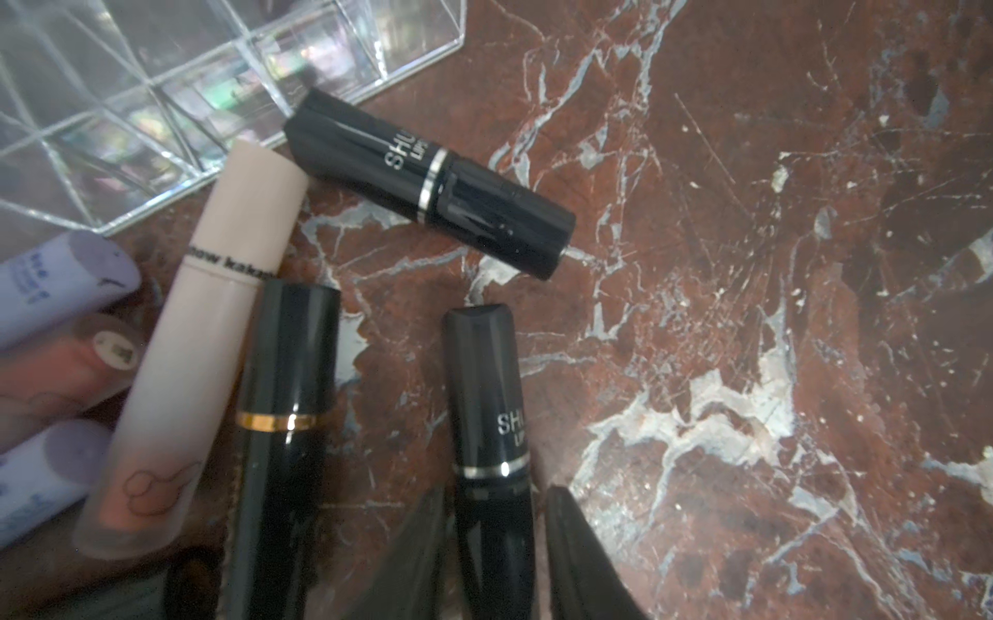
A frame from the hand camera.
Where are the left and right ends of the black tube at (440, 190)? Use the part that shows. (287, 117) and (565, 250)
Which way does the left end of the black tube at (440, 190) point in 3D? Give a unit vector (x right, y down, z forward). [-0.92, -0.38, -0.12]
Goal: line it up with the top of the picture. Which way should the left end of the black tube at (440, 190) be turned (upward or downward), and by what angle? turn it down by 25 degrees
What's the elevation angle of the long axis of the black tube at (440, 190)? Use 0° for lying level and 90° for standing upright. 1 degree
